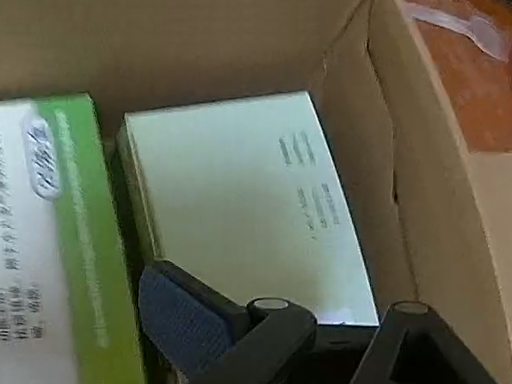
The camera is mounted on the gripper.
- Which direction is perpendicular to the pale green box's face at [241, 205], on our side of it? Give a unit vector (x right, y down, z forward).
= (0.37, -0.34, -0.86)
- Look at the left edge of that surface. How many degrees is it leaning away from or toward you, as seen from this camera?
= Toward by 22°
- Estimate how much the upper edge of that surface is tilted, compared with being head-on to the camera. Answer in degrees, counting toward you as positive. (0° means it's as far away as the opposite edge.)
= -20
